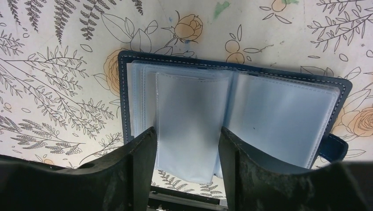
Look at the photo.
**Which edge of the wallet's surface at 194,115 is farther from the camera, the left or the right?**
the left edge

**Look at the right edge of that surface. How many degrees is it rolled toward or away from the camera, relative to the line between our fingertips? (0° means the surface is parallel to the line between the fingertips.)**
11° toward the camera

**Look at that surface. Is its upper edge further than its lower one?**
no

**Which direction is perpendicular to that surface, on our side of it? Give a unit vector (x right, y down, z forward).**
[-0.20, 0.43, -0.88]

